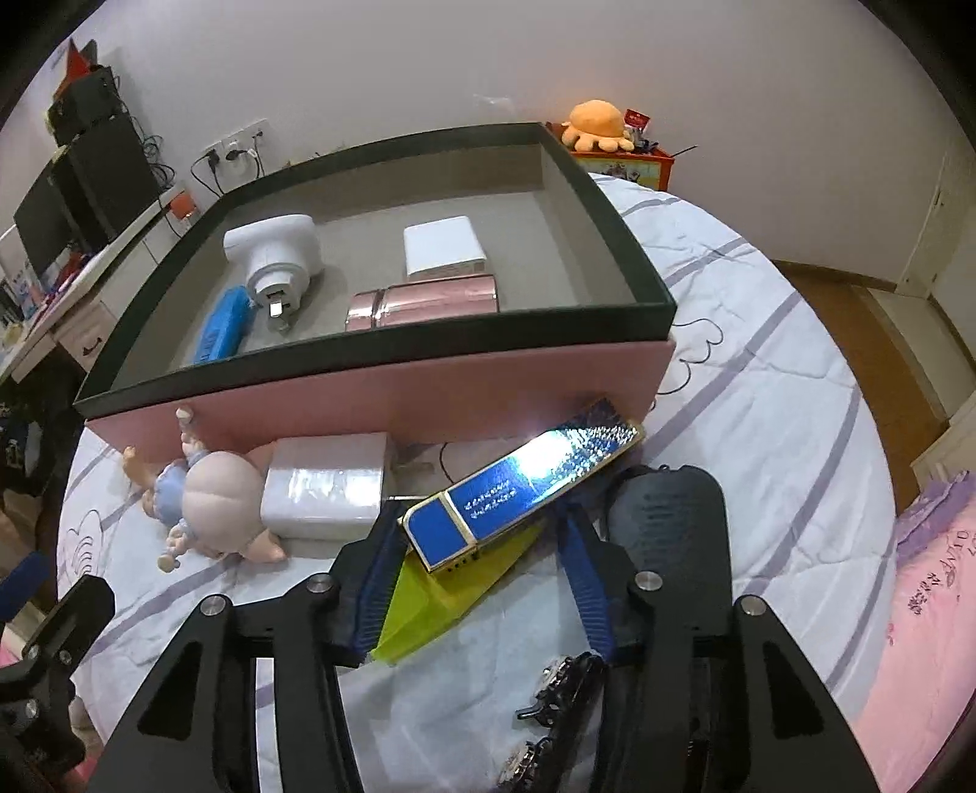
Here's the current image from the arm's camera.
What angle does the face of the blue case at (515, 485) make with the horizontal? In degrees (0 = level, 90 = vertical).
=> 6°
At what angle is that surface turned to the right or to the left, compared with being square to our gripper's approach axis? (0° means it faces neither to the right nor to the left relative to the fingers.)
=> 1° left
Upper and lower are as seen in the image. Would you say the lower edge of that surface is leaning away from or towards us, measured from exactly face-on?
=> Towards
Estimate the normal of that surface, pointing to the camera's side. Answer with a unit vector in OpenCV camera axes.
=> x=0.01, y=-0.55, z=-0.84
